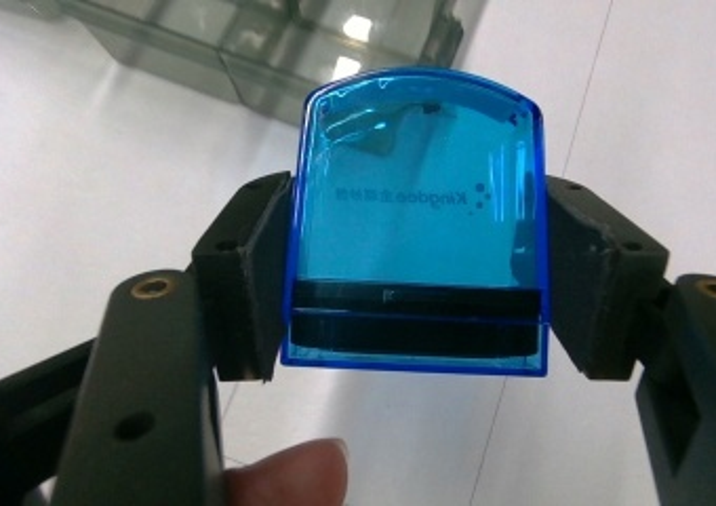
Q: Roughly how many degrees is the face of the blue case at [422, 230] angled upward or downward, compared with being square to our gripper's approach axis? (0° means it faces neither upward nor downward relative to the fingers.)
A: Up by 29 degrees.
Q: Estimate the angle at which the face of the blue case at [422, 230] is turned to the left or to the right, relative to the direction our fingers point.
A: Left by 1 degree.
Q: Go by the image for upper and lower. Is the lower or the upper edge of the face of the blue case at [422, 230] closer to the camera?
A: Lower.
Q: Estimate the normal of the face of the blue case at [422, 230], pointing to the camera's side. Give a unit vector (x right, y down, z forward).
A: x=-0.06, y=-0.20, z=-0.98
